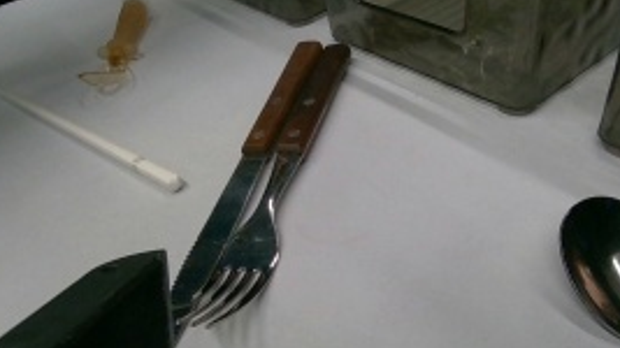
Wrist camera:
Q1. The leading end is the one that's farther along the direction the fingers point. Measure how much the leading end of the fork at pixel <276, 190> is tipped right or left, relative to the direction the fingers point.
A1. 16 degrees right

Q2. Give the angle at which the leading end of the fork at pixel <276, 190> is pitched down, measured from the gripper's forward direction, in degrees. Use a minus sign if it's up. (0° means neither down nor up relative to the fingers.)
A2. -35

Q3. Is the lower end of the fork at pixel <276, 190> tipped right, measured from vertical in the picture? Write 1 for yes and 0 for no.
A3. 0

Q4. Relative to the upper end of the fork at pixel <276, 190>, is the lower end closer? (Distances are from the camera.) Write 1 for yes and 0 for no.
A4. 1

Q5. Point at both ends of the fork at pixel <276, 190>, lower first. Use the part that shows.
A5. <214, 335> and <339, 43>

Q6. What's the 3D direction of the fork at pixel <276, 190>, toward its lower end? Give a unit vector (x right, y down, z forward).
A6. [-0.27, 0.70, -0.66]

